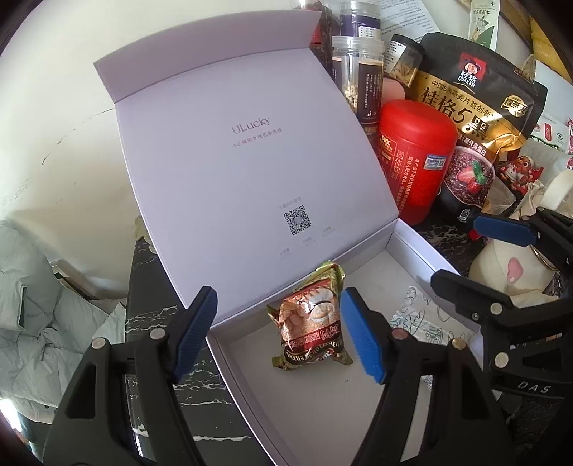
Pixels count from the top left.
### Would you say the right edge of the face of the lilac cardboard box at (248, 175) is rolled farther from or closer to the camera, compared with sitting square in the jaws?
farther

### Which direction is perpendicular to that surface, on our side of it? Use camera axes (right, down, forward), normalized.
[0.28, -0.03, -0.96]

